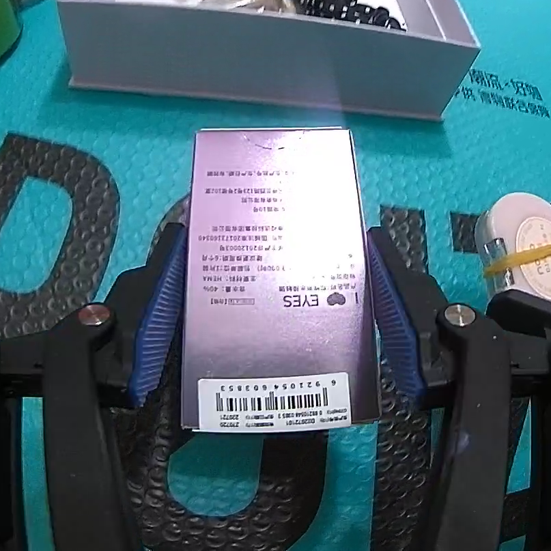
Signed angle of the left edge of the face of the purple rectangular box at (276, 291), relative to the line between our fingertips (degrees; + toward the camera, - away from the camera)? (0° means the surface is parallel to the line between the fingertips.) 1
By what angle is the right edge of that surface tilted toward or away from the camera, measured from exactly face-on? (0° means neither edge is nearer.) 3 deg away
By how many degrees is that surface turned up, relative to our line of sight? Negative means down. 12
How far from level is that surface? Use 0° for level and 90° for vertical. 8 deg
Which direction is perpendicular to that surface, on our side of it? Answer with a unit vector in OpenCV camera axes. (0.05, -0.24, -0.97)
